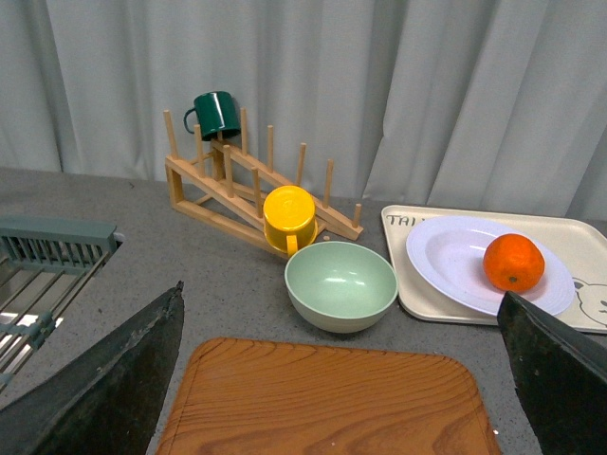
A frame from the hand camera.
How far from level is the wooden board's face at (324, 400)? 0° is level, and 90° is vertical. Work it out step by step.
Normal (right, down, forward): x=0.07, y=-0.83, z=-0.55
Up: x=0.06, y=-0.85, z=-0.52
Result: 2 deg.
